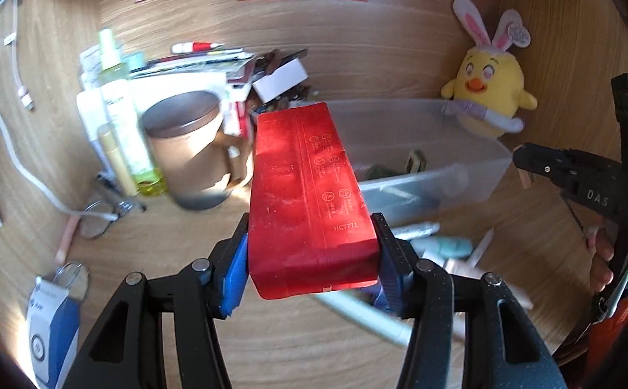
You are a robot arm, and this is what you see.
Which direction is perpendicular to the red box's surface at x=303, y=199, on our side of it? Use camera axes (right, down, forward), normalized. [-0.09, -0.66, -0.75]
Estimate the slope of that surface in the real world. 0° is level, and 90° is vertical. 7 deg.
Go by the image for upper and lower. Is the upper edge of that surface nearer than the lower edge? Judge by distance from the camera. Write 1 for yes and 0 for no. 0
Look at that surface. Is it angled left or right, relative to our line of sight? Left.
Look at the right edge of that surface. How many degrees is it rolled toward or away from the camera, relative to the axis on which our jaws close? Toward the camera by 6 deg.
